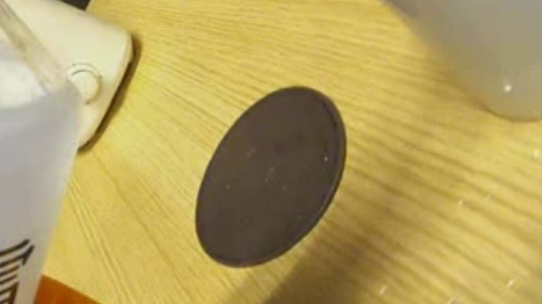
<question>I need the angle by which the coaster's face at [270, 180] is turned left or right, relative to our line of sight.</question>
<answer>44 deg left.</answer>
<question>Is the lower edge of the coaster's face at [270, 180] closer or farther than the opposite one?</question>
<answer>Closer.</answer>
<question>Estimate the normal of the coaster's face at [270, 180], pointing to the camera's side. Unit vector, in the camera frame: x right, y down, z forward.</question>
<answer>[-0.66, -0.37, -0.65]</answer>
